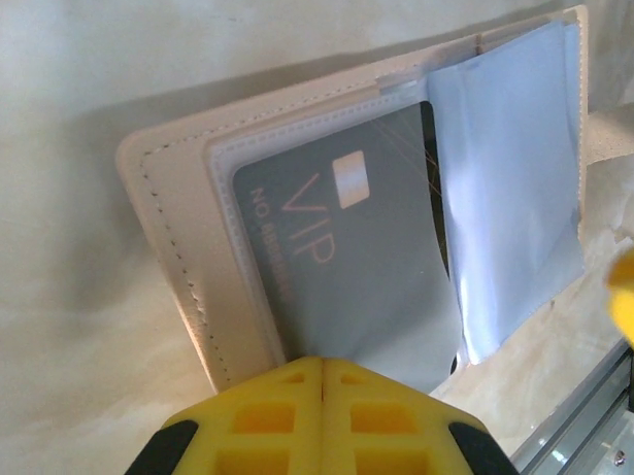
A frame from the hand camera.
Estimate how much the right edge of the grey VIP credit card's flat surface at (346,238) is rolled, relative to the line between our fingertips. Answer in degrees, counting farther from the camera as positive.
35

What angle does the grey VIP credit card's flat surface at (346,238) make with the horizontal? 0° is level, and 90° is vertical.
1 degree

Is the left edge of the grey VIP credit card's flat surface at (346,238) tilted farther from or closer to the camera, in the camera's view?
closer to the camera

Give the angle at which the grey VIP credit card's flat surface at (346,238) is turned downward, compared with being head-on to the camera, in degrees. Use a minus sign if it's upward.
13

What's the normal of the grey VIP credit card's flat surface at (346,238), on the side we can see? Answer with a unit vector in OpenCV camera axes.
(0.56, 0.18, -0.81)

